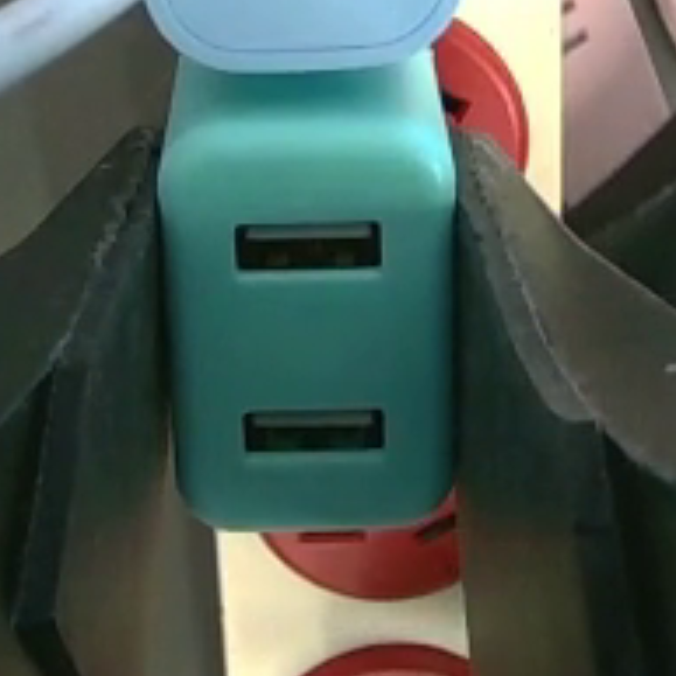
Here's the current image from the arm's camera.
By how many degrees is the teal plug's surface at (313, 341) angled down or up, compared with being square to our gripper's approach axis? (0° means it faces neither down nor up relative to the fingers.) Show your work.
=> Normal (right, down, forward): (0.06, 0.46, -0.88)
Fingers: (0.00, -0.90, 0.44)
Result: 37° up
